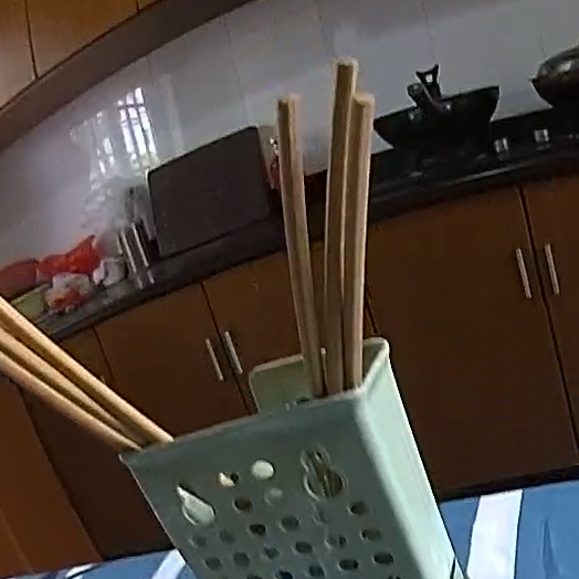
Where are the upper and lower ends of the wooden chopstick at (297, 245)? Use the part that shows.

(287, 95) and (318, 396)

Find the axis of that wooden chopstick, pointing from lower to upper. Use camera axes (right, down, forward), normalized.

x=-0.14, y=-0.83, z=-0.54

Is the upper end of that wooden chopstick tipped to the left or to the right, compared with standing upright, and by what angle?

to the right by 10°

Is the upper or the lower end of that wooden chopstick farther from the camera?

the lower end

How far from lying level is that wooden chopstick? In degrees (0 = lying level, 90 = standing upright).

64°

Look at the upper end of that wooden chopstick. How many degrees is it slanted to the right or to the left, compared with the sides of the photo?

to the left by 6°

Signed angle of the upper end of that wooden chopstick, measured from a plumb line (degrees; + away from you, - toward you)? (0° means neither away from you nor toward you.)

-25

